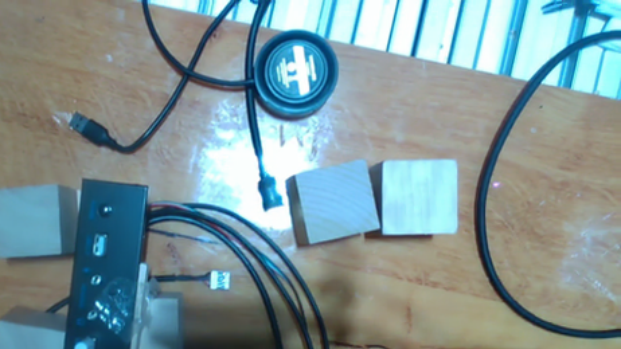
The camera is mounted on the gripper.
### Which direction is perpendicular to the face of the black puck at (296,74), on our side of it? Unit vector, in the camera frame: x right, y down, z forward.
[0.17, -0.11, -0.98]

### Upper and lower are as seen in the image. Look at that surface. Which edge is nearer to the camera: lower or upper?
Lower

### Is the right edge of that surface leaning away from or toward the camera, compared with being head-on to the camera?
Away

